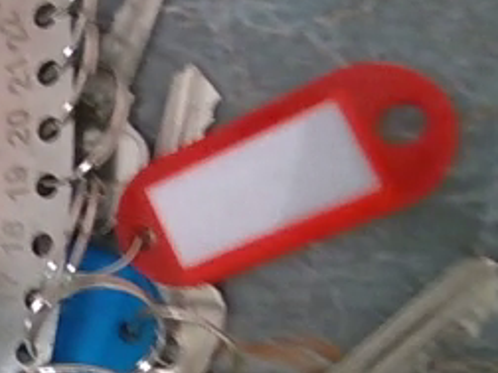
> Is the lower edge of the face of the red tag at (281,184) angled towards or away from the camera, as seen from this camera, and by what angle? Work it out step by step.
Normal (right, down, forward): [-0.10, -0.05, -0.99]
Result: 3 degrees towards
